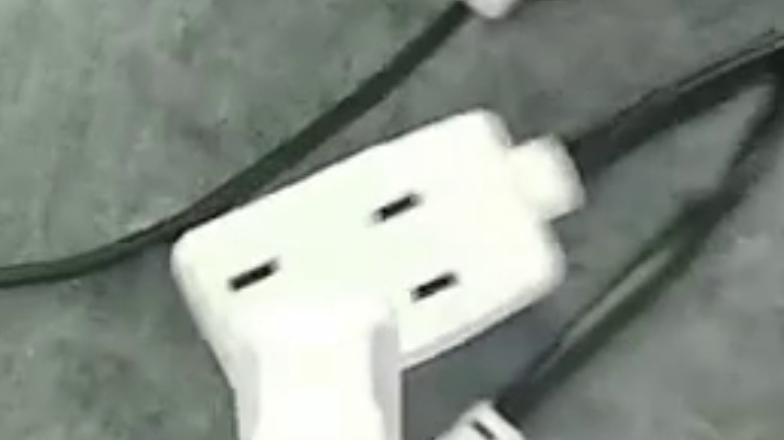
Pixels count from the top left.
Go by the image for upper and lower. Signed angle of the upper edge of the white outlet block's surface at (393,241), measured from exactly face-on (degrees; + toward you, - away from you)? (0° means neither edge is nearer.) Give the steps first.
Normal (right, down, forward): (0.05, -0.12, -0.99)
Result: -6
